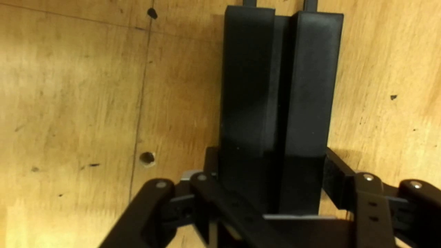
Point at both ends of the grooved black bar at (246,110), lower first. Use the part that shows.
(241,210) and (250,5)
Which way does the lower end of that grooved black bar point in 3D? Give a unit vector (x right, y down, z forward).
[-0.02, 0.98, 0.20]
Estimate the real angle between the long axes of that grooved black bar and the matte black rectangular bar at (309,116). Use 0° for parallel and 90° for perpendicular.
0°
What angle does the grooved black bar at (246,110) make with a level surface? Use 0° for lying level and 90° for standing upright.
3°
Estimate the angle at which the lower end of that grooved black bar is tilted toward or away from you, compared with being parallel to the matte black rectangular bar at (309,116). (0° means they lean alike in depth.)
0°
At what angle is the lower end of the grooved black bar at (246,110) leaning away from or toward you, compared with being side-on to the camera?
away from me by 10°
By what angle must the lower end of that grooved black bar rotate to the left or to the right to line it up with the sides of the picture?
turn it to the right by 3°
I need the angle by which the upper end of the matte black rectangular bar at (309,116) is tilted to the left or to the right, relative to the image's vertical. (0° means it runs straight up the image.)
to the right by 6°
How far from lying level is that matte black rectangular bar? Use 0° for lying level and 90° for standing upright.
4°
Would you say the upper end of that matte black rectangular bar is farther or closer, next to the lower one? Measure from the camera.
closer
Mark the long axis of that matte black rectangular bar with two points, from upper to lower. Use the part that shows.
(320,10) and (299,216)
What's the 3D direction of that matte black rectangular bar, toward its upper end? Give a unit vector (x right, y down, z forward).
[0.03, -0.98, -0.21]
